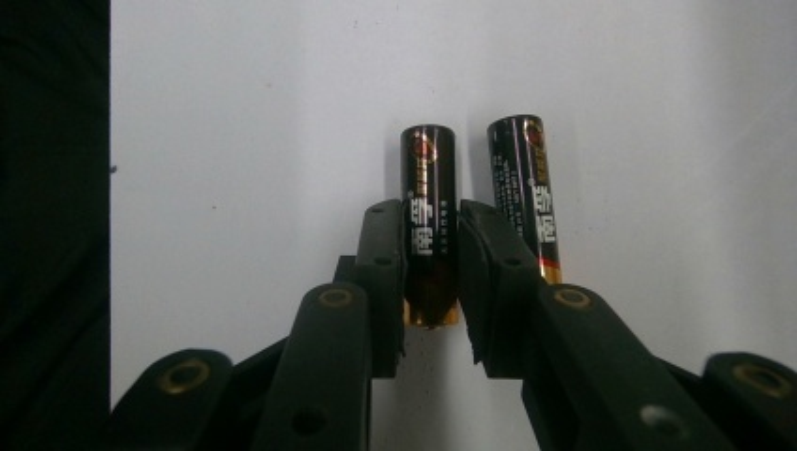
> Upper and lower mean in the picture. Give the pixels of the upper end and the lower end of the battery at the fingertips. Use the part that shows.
(424, 124) and (435, 327)
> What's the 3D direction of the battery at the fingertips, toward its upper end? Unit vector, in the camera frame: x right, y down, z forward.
x=-0.05, y=-1.00, z=0.03
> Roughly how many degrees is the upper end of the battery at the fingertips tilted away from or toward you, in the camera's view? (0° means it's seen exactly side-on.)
1° away.
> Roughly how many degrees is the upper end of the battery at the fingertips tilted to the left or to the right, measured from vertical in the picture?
3° left.
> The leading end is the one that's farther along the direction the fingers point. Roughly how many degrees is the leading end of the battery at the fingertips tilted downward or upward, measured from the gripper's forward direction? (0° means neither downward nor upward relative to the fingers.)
70° up.
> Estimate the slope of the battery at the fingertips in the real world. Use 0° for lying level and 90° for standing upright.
3°.
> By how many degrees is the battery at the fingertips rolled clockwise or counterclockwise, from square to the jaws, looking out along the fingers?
3° CCW.
